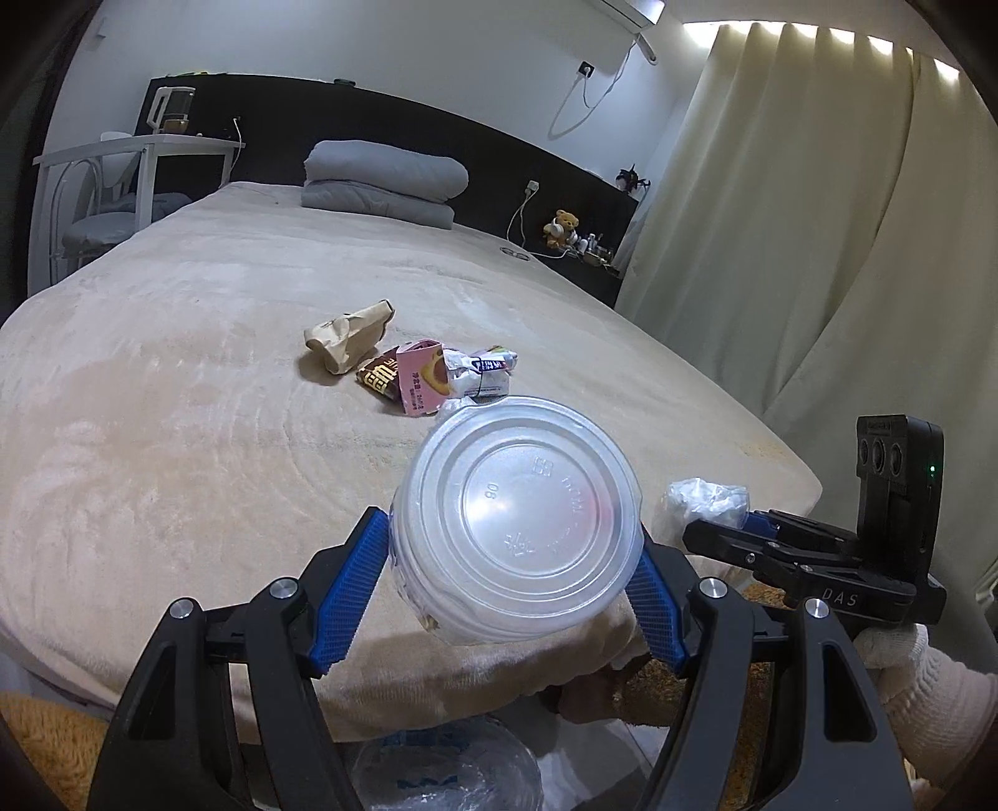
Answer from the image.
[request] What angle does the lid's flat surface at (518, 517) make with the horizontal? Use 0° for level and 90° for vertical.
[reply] 28°
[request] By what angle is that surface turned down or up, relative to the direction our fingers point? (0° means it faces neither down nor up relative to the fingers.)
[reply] 42° up
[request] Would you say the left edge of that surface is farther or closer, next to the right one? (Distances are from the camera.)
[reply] Closer
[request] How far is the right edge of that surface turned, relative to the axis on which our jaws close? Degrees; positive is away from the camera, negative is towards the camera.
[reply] 13
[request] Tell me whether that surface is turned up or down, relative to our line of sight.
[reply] Up
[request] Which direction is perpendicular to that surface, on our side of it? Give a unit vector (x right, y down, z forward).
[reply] [0.23, -0.46, -0.86]
